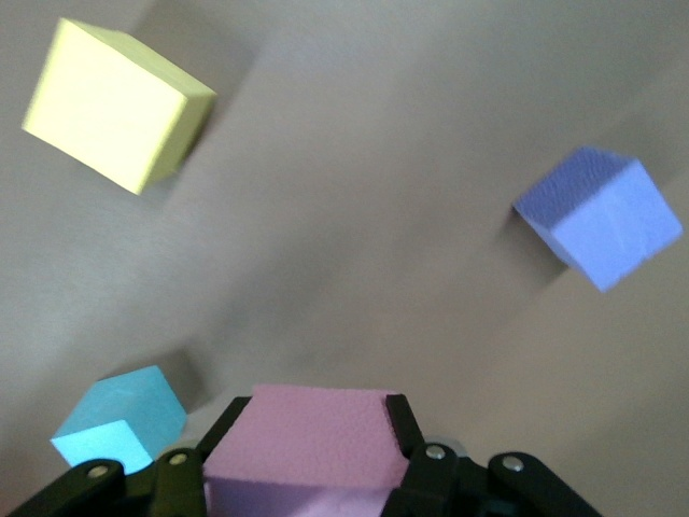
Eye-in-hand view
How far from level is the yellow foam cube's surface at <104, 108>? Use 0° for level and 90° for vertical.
1 deg
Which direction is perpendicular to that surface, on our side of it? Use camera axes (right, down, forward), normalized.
[0.03, 0.40, -0.92]
